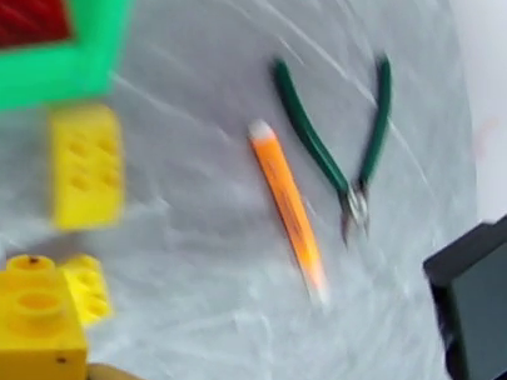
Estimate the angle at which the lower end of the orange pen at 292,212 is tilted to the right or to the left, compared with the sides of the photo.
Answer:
20 deg right
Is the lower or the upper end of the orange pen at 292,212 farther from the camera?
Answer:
lower
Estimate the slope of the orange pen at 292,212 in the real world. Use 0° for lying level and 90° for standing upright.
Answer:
1 deg
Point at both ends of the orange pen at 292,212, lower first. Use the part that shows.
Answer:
322,303 and 256,122
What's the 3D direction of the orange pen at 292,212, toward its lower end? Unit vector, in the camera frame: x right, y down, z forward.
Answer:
[0.39, 0.85, 0.35]
